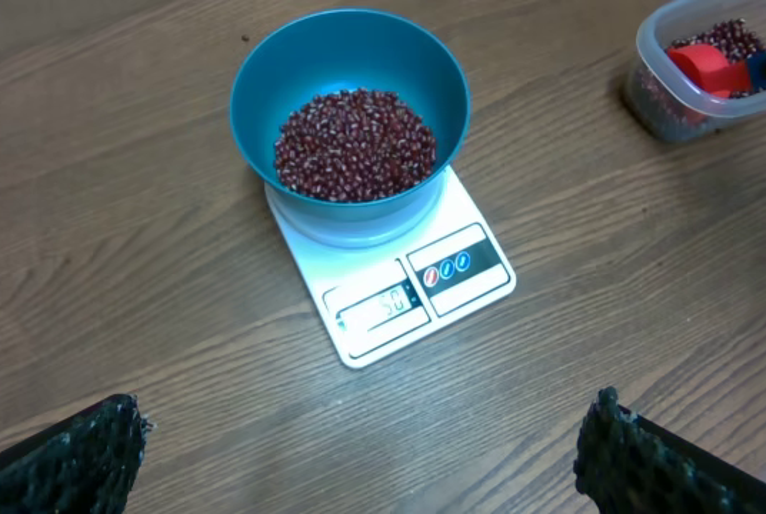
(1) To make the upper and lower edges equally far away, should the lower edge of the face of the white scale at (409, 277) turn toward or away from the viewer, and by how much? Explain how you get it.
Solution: Normal (right, down, forward): (0.07, -0.28, -0.96)
Result: Turn it 14 deg away from the viewer.
